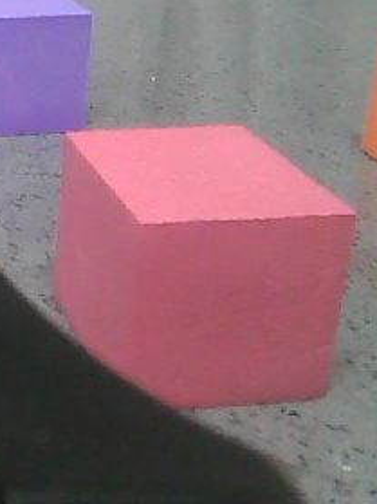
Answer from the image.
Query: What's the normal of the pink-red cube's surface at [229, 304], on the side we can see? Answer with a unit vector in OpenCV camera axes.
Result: x=0.40, y=0.50, z=-0.77
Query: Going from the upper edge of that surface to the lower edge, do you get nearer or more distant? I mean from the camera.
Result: More distant
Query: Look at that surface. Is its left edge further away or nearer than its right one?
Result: Nearer
